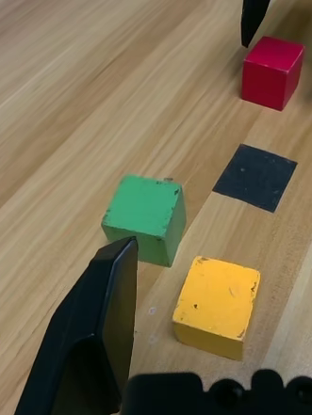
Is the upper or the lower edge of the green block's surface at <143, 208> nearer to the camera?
the lower edge
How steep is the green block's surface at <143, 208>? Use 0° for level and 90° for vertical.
1 deg
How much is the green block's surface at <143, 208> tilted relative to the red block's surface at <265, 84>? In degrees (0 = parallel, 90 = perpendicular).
87 deg
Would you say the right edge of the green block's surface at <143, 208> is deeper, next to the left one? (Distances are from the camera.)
no
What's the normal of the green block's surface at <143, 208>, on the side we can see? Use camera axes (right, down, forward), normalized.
(-0.13, -0.57, -0.81)
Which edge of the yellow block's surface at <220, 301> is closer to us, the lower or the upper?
the lower edge
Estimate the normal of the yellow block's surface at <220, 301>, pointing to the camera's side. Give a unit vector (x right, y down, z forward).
(-0.14, -0.57, -0.81)
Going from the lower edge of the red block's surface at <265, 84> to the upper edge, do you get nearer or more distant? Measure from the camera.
nearer
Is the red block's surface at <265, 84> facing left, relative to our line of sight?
yes
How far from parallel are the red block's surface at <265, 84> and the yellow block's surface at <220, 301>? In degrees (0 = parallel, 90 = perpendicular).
87 deg
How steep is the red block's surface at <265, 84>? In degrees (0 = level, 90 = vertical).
88 deg
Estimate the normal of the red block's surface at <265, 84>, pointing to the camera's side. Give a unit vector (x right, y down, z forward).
(-0.53, 0.71, -0.47)
